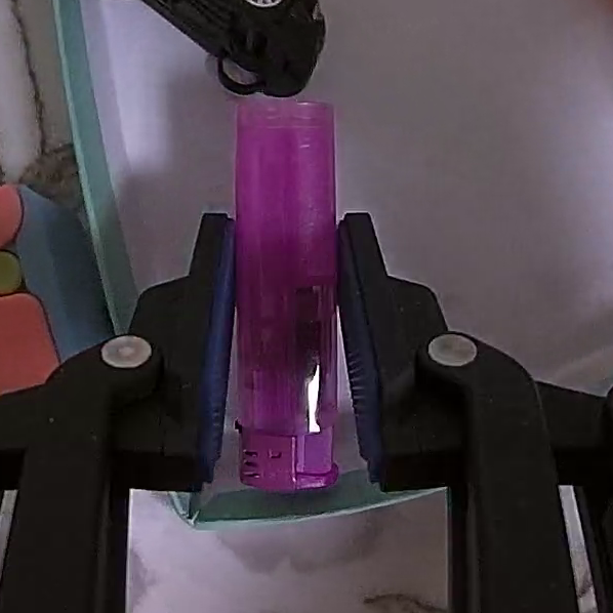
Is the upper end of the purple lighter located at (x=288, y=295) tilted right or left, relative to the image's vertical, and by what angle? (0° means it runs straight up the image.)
1 deg right
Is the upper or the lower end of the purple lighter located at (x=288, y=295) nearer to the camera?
the upper end
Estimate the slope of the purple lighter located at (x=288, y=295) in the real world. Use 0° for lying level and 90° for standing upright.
6 deg
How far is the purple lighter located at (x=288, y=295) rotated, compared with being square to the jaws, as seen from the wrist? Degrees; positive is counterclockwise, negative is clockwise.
-1
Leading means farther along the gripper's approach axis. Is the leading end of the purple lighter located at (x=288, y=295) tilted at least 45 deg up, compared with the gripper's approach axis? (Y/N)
Y
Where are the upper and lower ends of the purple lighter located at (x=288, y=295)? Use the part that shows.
(x=292, y=97) and (x=284, y=490)
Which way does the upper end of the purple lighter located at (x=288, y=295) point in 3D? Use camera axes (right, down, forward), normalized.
x=0.02, y=-0.98, z=-0.18
